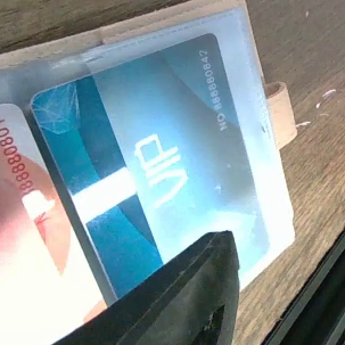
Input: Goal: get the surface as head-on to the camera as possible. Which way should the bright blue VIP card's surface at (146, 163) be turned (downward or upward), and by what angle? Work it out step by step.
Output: Normal (right, down, forward): x=0.58, y=0.17, z=-0.79
Result: turn it upward by 11 degrees
